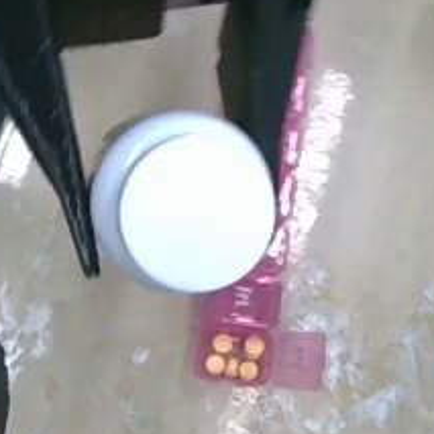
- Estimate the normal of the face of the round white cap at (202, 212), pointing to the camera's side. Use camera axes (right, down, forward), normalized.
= x=0.16, y=0.07, z=-0.98
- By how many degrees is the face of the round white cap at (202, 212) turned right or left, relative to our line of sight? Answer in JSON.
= {"direction": "right", "degrees": 8}
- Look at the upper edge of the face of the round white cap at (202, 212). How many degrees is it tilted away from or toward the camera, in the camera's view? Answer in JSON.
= {"direction": "toward", "degrees": 4}
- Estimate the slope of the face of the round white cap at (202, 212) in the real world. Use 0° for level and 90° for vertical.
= 16 degrees.
